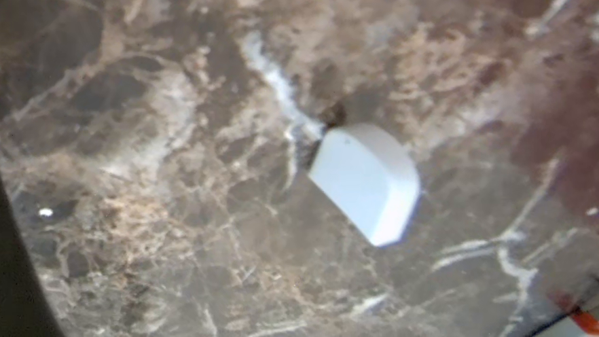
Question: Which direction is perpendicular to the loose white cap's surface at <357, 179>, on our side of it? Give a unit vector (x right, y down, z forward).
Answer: (-0.73, 0.34, -0.59)

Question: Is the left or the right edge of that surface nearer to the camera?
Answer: The right edge

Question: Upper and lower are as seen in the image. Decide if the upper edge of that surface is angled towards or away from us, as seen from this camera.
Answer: Towards us

